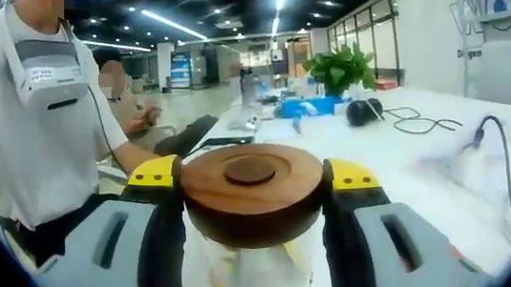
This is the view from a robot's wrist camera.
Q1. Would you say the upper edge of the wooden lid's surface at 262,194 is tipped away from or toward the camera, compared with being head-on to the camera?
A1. Away from the camera.

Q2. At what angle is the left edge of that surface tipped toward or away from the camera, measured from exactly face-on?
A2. 1 deg away from the camera.

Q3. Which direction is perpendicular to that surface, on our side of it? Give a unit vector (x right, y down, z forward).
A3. (-0.03, -0.86, -0.51)

